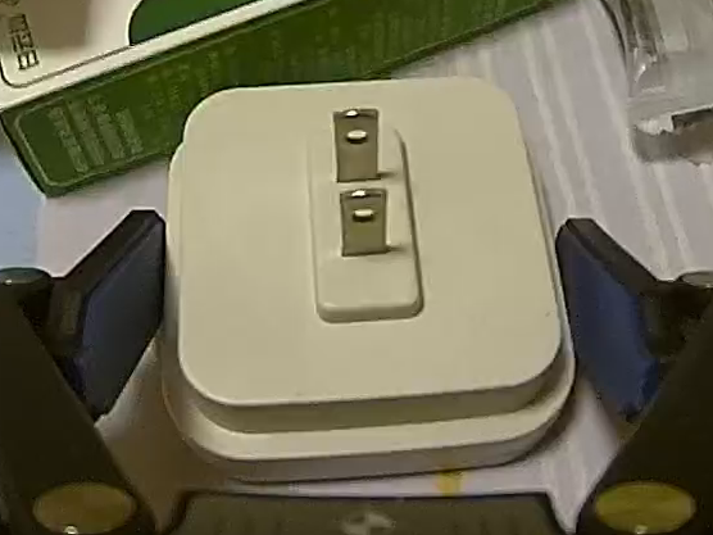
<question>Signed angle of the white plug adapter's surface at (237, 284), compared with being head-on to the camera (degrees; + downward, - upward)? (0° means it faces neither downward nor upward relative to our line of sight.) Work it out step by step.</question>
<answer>Normal (right, down, forward): [0.00, -0.46, -0.89]
Result: -27</answer>
